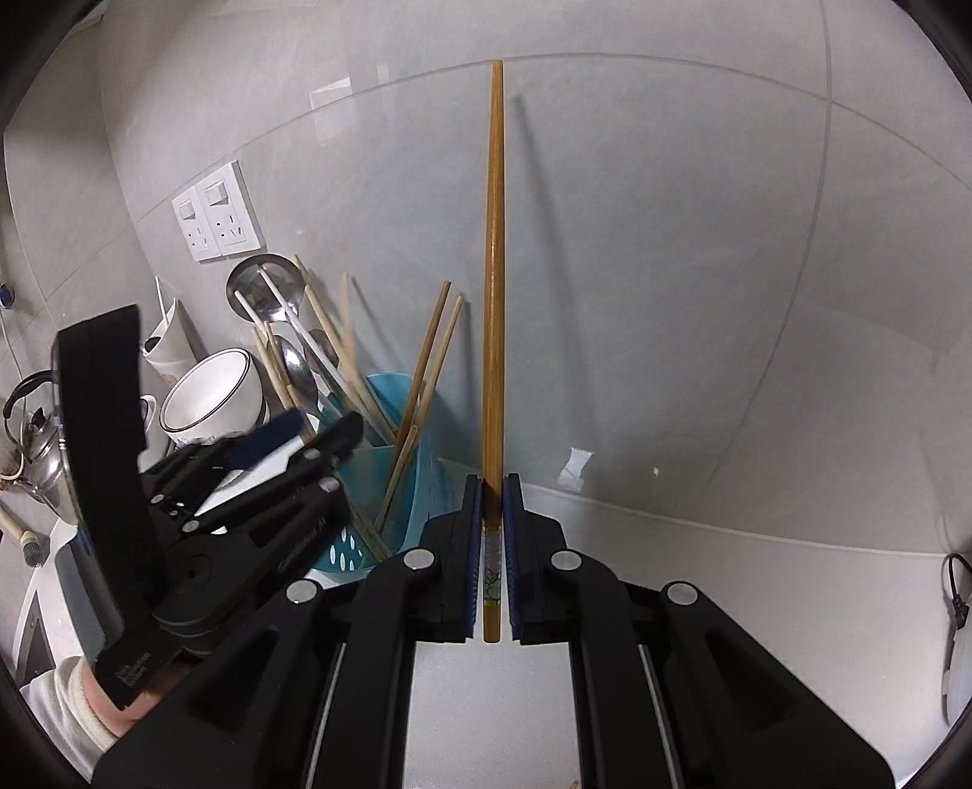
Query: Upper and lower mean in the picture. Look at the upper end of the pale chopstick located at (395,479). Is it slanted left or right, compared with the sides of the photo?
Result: right
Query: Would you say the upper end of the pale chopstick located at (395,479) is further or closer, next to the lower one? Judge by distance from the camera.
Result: closer
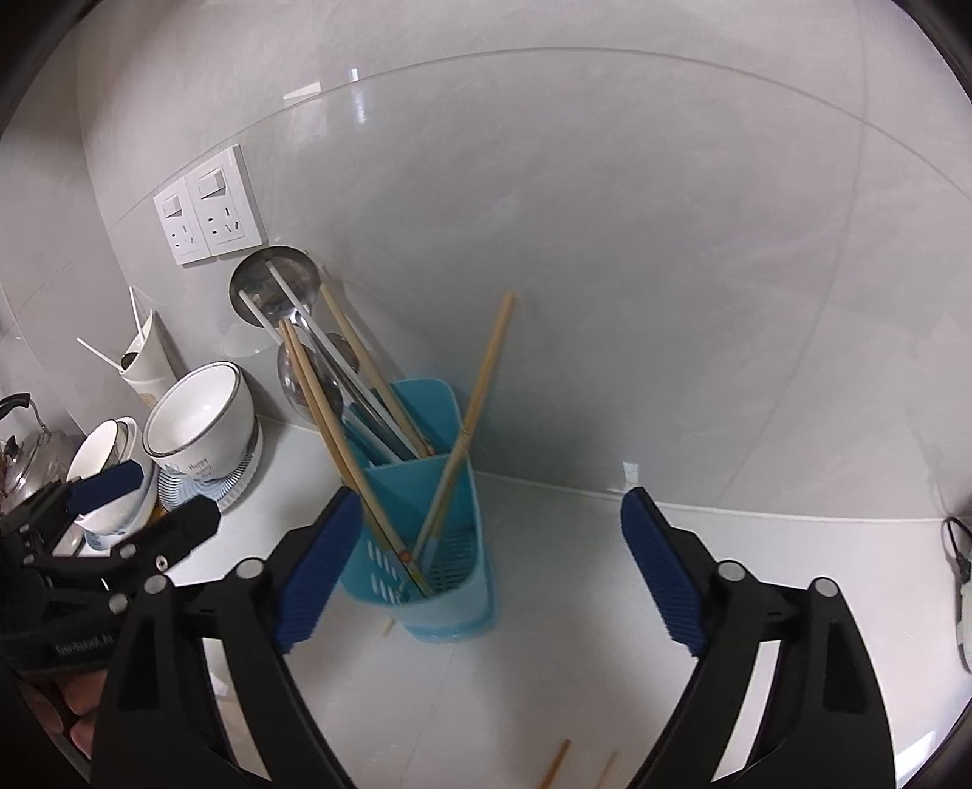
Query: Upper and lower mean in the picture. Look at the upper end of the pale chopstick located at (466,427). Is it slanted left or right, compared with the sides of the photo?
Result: right
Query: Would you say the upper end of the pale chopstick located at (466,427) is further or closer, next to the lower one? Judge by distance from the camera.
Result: closer
